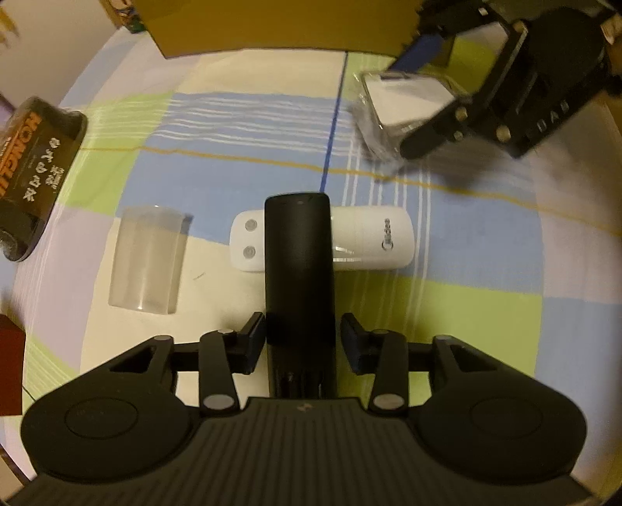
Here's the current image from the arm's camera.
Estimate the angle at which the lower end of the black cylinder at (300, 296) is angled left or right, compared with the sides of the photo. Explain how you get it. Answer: Ends: lower (305, 400); upper (295, 192)
Result: 3° right.
